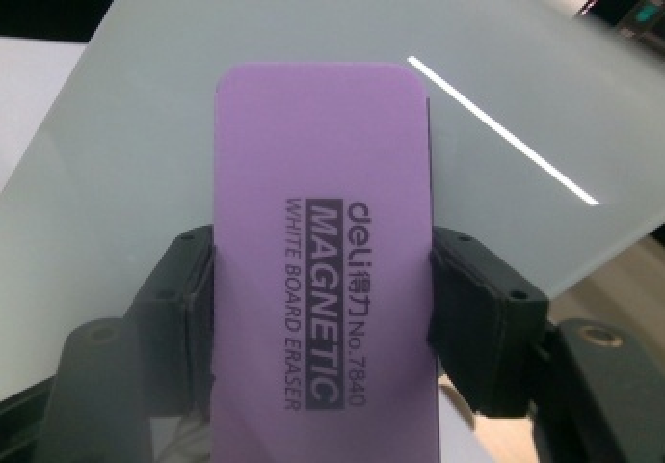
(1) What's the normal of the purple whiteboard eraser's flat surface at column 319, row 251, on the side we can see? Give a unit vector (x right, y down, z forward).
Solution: x=0.10, y=-0.09, z=-0.99
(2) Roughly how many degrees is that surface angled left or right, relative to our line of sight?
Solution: right by 4°
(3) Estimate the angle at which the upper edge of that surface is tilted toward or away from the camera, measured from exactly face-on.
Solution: away by 2°
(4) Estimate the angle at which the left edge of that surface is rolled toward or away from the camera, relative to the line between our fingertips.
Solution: away by 1°
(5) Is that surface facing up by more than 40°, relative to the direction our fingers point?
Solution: no
